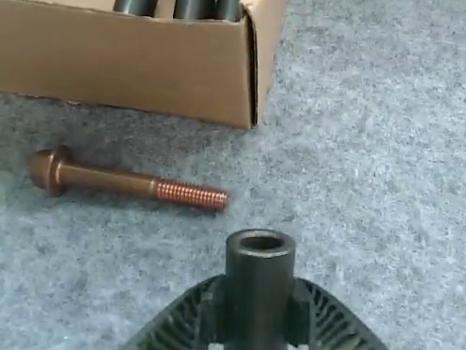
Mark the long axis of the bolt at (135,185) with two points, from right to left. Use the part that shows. (228,201) and (28,166)
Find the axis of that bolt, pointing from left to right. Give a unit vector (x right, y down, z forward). x=0.98, y=0.17, z=-0.08
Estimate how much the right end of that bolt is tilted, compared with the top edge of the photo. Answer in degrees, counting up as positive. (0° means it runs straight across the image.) -10
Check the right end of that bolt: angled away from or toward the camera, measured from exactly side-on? toward
